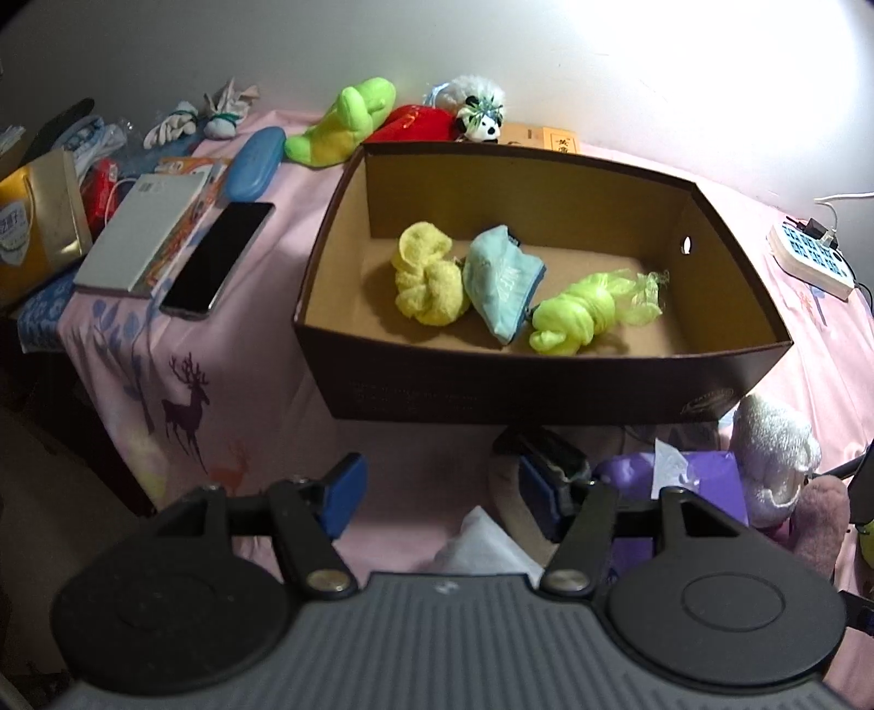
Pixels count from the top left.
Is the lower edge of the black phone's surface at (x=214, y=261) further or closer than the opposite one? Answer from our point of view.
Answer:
closer
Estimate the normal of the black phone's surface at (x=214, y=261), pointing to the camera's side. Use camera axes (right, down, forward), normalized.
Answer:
x=-0.03, y=-0.49, z=-0.87
